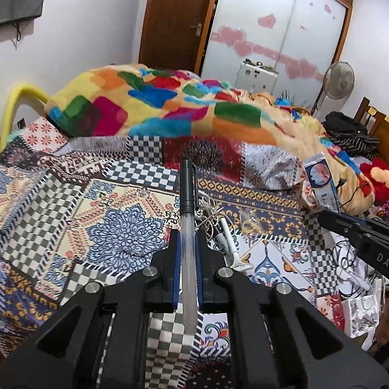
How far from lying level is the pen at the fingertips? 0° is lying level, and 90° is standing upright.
10 deg
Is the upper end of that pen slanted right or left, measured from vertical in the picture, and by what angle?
1 deg left
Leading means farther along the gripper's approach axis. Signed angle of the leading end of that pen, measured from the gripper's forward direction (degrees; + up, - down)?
41
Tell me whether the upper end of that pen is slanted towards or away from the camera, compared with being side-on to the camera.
away
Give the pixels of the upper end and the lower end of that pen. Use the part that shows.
x=187, y=158 and x=189, y=334
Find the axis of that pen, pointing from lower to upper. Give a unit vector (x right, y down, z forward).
x=-0.03, y=-0.85, z=0.53
